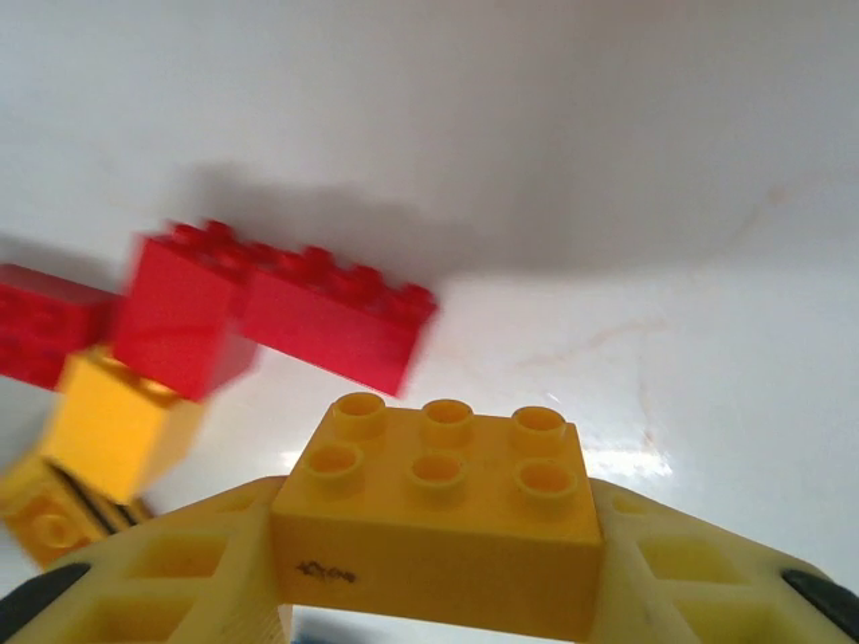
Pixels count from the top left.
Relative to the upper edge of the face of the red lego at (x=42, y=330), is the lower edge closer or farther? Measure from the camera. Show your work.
Normal (right, down, forward): x=-0.12, y=0.21, z=-0.97
Result: Farther.
